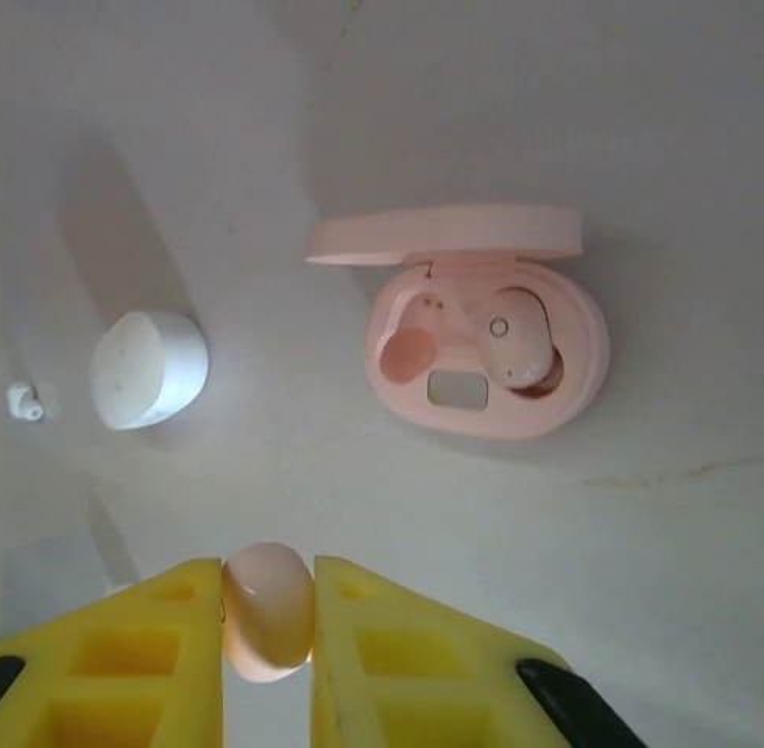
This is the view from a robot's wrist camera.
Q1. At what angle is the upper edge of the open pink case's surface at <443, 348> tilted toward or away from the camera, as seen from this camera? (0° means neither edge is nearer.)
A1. Toward by 2 deg

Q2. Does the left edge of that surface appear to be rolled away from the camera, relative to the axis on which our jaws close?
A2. Yes

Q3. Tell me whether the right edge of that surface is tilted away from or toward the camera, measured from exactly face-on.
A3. Toward

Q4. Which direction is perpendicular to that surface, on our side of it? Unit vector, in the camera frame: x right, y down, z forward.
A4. (-0.60, 0.07, -0.79)

